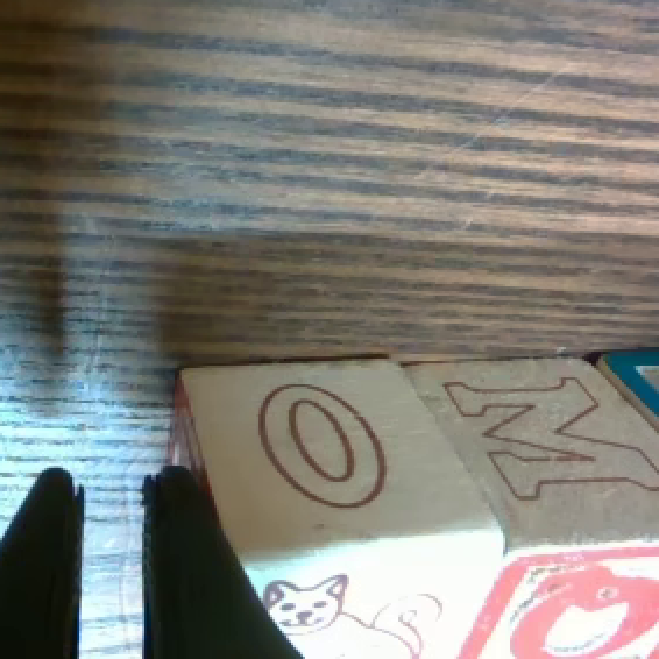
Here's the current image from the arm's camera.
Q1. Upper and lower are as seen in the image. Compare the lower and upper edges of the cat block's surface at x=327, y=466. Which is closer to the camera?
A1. lower

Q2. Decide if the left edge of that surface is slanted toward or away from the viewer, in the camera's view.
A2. toward

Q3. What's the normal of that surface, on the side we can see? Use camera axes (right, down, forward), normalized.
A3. x=0.17, y=-0.78, z=-0.60

